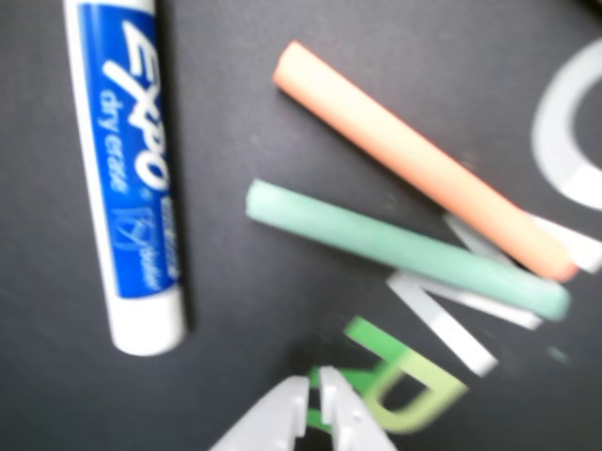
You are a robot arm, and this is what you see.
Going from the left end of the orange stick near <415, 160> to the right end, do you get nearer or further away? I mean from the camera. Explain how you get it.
Ends: right <571, 276>; left <279, 59>
Axis, left to right (right, down, forward): (0.82, 0.56, 0.11)
Result: further away
